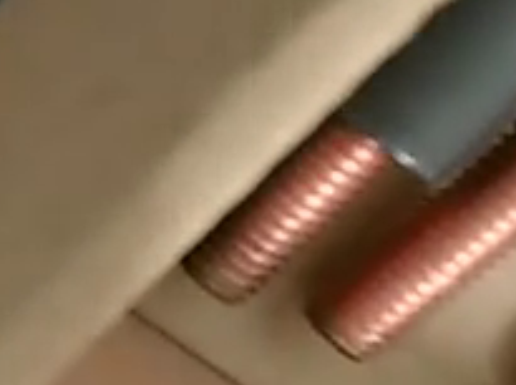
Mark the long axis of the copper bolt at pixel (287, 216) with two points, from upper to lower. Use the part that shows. (368, 134) and (211, 293)
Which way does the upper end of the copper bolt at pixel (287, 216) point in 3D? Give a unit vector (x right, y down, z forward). [0.62, -0.73, -0.28]
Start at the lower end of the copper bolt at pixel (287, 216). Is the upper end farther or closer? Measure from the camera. closer
